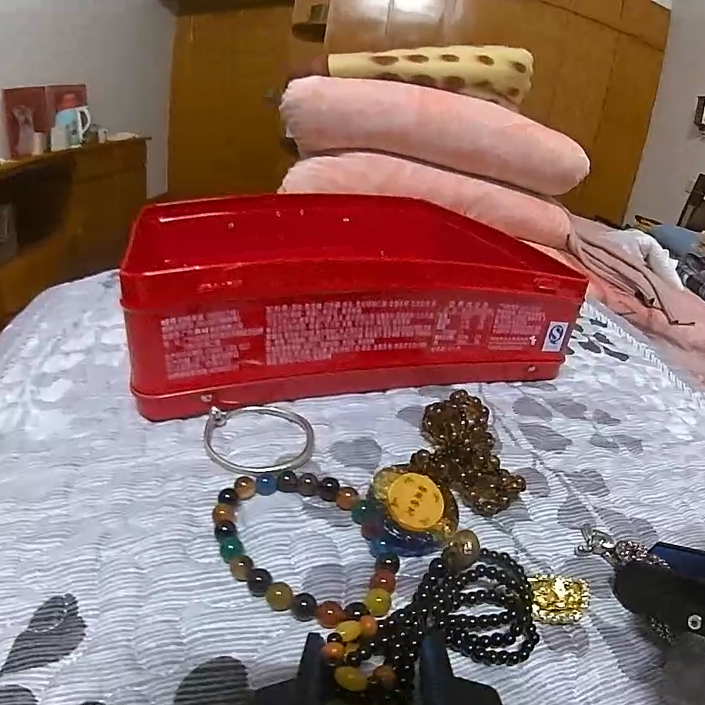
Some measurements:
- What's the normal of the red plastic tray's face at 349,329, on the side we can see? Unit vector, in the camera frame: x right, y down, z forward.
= [0.34, 0.43, -0.83]
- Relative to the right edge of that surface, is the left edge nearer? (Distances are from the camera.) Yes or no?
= Yes.
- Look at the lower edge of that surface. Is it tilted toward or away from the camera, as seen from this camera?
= Away.
